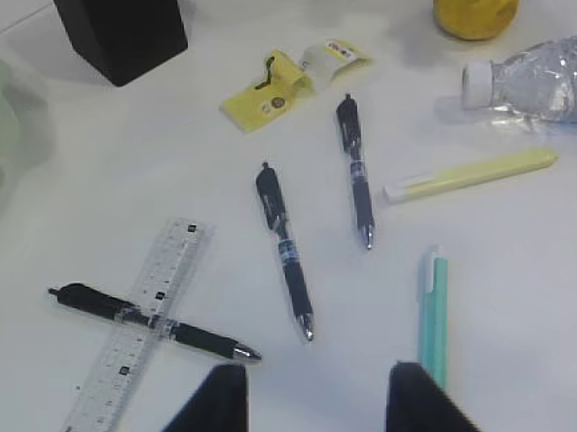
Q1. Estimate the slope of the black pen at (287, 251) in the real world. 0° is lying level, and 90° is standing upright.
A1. 0°.

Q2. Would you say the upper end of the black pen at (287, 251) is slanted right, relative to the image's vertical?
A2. No.

